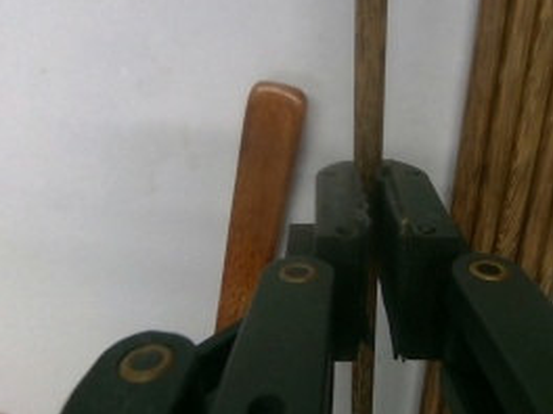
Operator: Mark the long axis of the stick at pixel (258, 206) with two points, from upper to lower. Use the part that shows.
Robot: (285, 85) and (229, 333)
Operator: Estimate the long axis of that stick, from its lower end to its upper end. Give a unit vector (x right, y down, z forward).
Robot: x=0.21, y=-0.94, z=-0.26
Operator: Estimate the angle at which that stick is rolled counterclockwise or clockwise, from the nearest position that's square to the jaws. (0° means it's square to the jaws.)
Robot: 13° CW
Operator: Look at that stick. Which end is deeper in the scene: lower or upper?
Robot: lower
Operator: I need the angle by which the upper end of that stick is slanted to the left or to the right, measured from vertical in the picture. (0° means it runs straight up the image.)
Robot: 13° right
